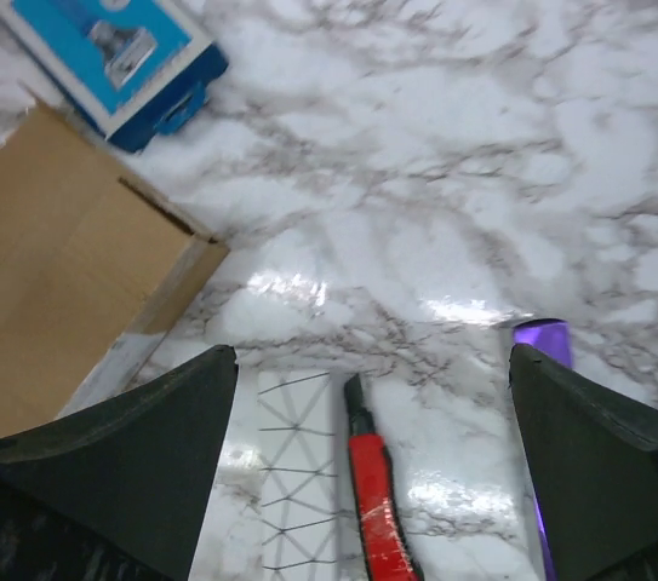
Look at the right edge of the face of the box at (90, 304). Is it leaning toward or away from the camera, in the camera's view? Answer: Toward the camera.
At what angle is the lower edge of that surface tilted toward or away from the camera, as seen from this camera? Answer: Toward the camera by 3°.
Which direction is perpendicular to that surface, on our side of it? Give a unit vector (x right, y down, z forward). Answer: (-0.17, -0.06, -0.98)
